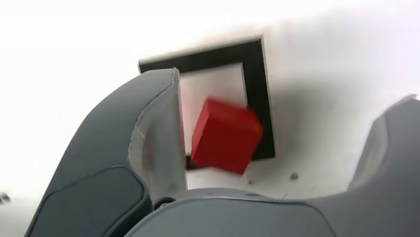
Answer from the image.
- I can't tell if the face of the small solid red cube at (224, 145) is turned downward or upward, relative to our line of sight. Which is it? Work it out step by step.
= Normal (right, down, forward): (0.05, 0.41, -0.91)
Result: down
